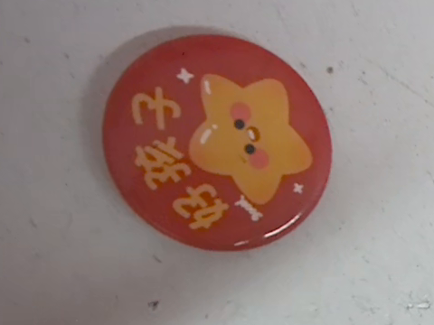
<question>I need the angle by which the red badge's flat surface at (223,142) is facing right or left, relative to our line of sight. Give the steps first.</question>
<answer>Normal (right, down, forward): x=0.15, y=-0.13, z=-0.98
Result: Right by 9°.</answer>
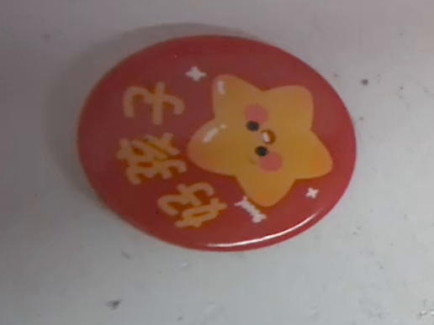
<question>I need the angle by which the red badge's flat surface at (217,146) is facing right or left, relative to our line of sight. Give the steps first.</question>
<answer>Normal (right, down, forward): x=0.15, y=-0.07, z=-0.99
Result: Right by 8°.</answer>
